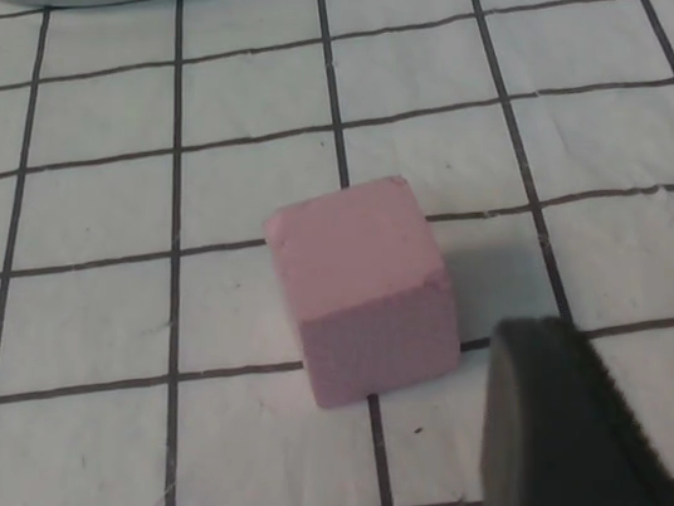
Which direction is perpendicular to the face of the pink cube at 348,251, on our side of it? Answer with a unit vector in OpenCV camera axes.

[-0.11, -0.60, -0.79]

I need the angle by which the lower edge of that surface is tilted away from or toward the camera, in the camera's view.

Toward by 37 degrees.

